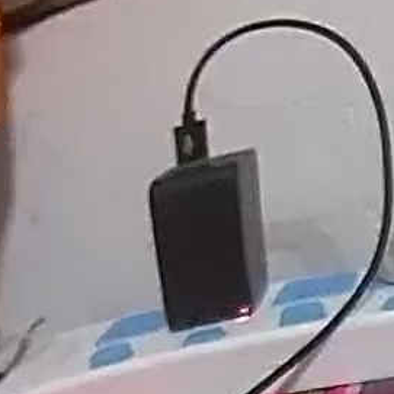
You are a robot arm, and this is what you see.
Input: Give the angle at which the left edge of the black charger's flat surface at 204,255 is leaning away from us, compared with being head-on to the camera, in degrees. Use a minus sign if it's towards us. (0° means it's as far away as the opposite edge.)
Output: 10
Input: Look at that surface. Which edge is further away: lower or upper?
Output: the lower edge
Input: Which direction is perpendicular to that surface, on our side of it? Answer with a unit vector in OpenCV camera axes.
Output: (-0.19, 0.20, -0.96)
